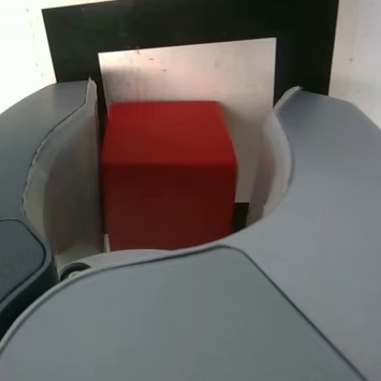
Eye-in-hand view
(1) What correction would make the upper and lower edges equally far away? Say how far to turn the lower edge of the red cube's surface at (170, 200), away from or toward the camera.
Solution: Turn it 34 degrees toward the camera
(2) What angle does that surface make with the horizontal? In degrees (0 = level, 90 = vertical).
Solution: 5 degrees
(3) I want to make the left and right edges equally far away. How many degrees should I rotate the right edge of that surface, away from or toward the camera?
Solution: 0 degrees
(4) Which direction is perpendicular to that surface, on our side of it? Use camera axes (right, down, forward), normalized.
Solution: [0.04, 0.54, -0.84]
